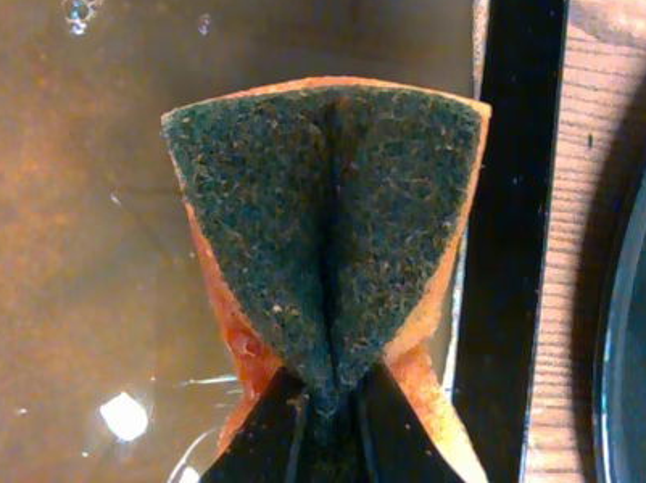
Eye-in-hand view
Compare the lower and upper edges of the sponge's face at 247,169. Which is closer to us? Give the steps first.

Normal (right, down, forward): [0.00, -0.09, -1.00]
Result: lower

